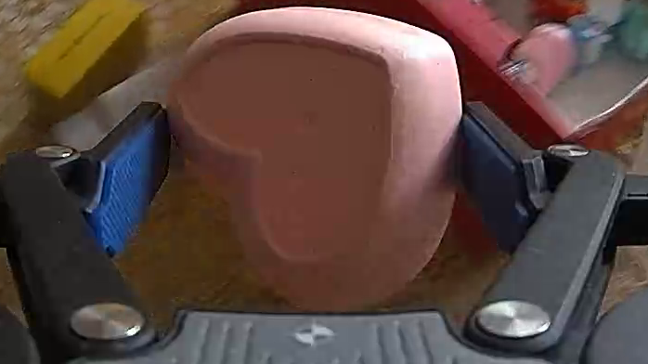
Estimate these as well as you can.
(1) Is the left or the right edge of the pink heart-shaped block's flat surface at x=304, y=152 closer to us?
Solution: right
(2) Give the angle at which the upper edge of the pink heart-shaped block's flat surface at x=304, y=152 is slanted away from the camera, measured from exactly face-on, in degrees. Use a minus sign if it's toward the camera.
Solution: 2
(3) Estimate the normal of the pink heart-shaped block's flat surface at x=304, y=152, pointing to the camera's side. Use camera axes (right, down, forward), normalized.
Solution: (-0.38, 0.00, -0.93)
